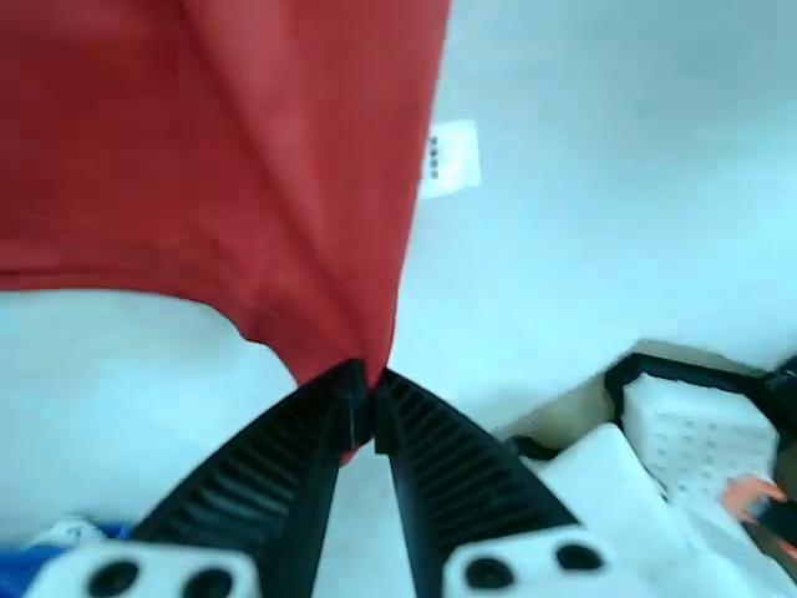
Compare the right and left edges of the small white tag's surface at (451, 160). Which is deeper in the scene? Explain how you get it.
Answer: Normal (right, down, forward): x=0.12, y=0.48, z=-0.87
Result: the right edge
